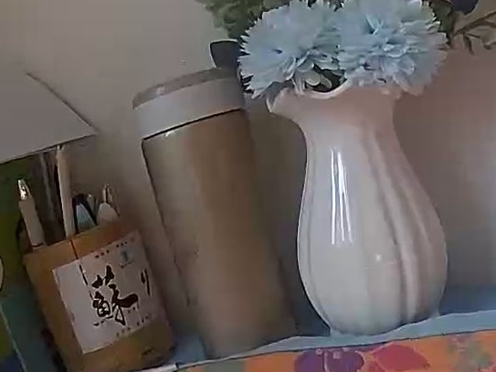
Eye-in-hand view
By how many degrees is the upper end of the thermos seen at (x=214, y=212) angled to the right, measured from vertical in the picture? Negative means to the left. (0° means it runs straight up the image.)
-14
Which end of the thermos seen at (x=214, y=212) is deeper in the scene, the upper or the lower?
lower
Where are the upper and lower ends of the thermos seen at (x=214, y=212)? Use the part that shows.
(x=184, y=75) and (x=251, y=350)
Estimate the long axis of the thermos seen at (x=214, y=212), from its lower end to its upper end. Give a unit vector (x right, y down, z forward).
x=-0.23, y=-0.96, z=-0.15
